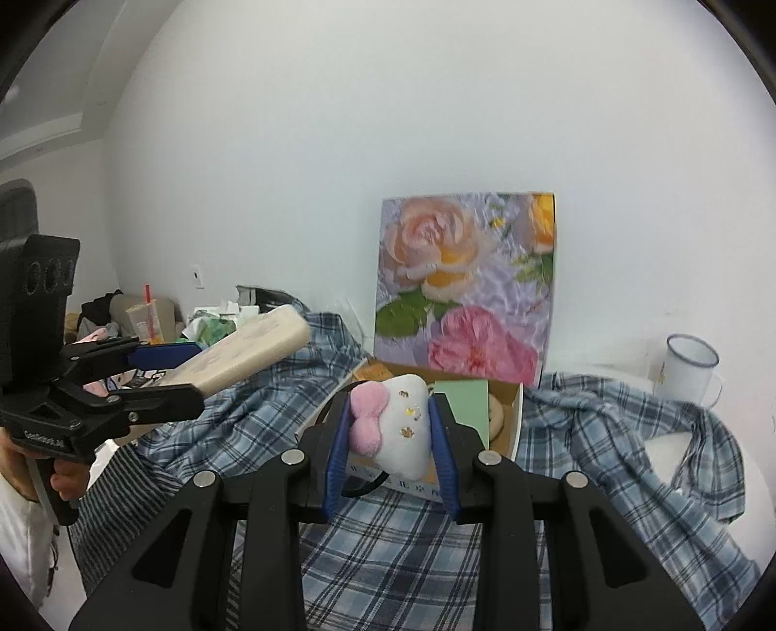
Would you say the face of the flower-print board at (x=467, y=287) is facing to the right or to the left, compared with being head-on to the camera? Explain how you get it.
Normal (right, down, forward): (-0.53, 0.07, -0.84)
Result: To the left

